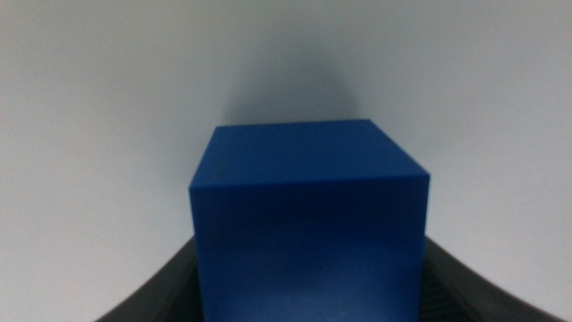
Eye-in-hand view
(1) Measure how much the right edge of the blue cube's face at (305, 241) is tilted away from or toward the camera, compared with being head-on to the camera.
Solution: 5° away
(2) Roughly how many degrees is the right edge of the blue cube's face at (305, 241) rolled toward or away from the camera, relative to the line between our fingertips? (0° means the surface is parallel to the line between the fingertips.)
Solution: 2° away
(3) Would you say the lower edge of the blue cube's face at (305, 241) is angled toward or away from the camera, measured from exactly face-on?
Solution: Away
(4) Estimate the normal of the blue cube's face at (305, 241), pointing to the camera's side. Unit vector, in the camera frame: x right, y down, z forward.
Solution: [0.04, 0.23, -0.97]
